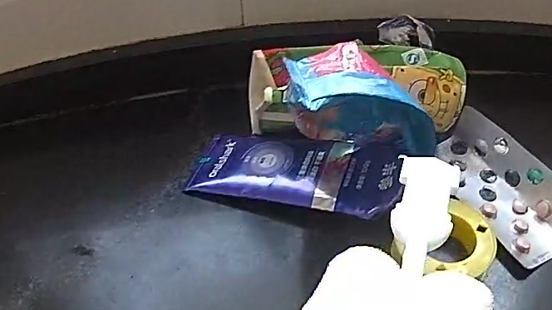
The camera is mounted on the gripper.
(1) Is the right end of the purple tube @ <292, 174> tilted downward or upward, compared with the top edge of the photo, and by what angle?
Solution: 7 deg down.
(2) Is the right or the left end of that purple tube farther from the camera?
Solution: Left.
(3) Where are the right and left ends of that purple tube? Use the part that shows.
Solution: <402, 188> and <183, 163>
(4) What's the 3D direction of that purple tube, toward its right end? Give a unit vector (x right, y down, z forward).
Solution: (0.92, 0.10, -0.38)
